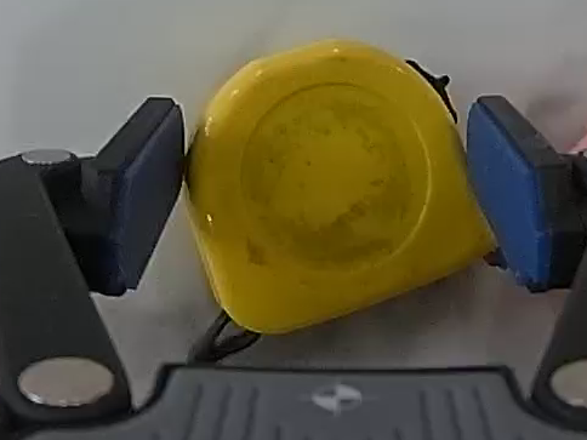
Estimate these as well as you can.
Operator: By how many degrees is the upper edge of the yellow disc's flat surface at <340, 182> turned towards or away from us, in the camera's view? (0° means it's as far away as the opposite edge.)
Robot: towards us by 8°
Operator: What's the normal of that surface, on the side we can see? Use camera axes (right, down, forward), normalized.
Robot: (-0.04, 0.17, -0.98)
